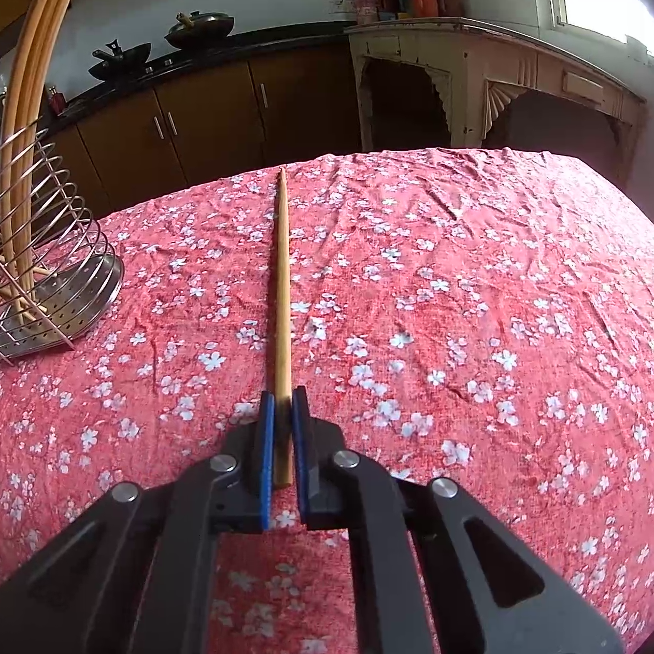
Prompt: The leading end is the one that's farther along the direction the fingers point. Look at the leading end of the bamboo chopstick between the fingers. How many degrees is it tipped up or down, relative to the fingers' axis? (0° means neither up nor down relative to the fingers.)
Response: Up by 35 degrees

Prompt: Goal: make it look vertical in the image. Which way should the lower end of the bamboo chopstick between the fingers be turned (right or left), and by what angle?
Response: 0 degrees

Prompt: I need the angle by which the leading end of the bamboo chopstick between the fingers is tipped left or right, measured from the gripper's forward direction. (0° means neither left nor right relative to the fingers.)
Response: 0 degrees

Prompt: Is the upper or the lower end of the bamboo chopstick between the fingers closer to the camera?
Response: Lower

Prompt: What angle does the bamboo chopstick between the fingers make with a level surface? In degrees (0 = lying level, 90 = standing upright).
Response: 1 degree

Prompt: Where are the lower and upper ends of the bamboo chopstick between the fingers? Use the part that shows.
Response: (283, 487) and (282, 167)

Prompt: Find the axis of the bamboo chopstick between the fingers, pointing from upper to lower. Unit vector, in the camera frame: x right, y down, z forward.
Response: x=0.09, y=0.77, z=-0.63

